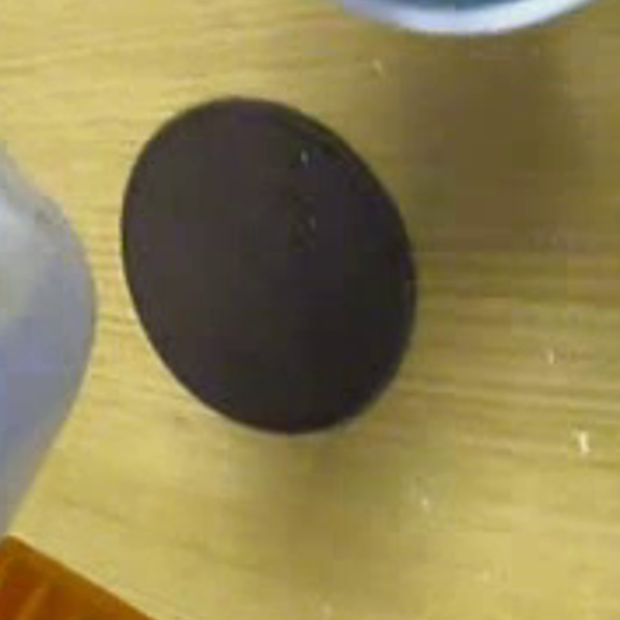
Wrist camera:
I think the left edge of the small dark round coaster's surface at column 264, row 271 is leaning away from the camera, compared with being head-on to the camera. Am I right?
Yes.
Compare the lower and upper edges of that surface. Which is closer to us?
The upper edge.
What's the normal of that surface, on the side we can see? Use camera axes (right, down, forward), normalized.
(-0.56, 0.36, -0.75)
